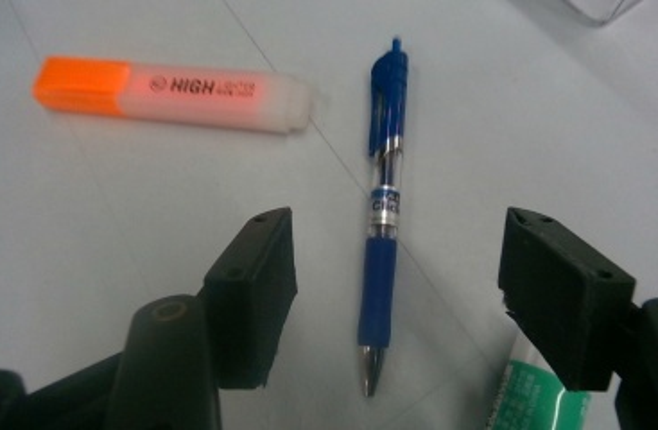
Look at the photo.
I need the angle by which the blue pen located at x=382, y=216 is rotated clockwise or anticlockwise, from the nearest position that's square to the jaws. 5 degrees clockwise
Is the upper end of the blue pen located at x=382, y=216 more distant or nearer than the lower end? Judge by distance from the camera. more distant
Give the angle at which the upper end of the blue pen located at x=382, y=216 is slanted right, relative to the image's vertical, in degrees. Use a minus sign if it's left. 3
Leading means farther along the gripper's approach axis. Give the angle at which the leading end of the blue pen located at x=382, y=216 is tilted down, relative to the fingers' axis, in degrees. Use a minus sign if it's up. -54
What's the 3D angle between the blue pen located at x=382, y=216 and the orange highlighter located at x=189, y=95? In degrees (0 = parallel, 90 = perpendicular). 87 degrees
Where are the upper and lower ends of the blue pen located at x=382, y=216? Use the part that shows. x=393, y=38 and x=371, y=395
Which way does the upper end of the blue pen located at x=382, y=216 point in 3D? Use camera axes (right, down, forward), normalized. x=0.10, y=-0.94, z=0.31
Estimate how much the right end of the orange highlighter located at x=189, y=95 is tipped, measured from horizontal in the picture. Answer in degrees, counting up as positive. -5
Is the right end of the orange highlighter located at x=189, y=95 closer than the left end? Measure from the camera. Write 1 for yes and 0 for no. 1
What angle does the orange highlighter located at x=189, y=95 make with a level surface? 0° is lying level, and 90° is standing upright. 0 degrees
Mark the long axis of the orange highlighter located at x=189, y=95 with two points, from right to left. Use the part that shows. x=310, y=105 and x=32, y=82
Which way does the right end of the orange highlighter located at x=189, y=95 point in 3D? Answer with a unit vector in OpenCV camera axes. x=0.98, y=0.10, z=-0.16
